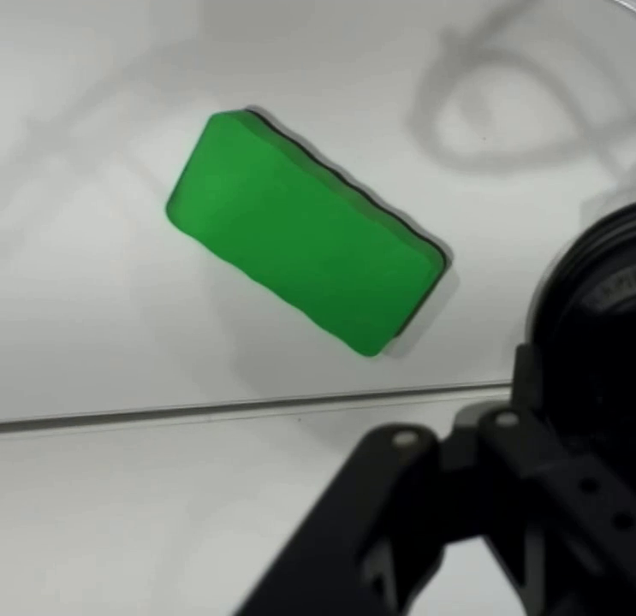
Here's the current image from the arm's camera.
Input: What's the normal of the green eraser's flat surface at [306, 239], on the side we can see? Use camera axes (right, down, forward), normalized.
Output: x=-0.37, y=0.34, z=-0.86
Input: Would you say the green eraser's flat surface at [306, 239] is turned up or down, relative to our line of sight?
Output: down
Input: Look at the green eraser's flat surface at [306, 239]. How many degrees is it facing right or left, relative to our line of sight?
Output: 24 degrees left
